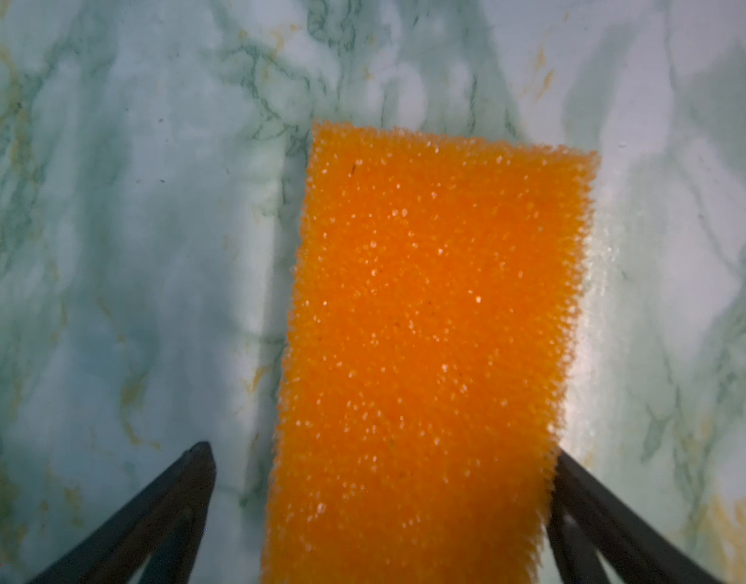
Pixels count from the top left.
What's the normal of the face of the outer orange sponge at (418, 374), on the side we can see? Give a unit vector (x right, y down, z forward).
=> [-0.04, 0.08, -1.00]
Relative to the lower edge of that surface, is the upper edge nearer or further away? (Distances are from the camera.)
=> nearer
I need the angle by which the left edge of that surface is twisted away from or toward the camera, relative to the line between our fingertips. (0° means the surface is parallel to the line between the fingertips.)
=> away by 3°
